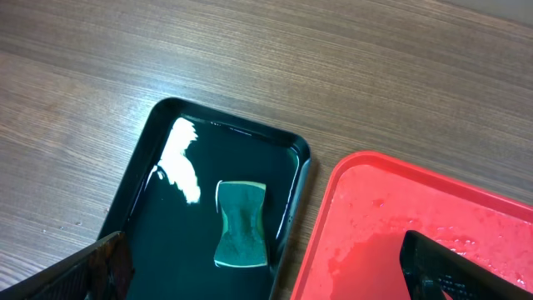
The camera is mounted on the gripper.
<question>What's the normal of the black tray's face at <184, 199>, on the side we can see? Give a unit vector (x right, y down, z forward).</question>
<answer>x=0.00, y=-0.20, z=-0.98</answer>
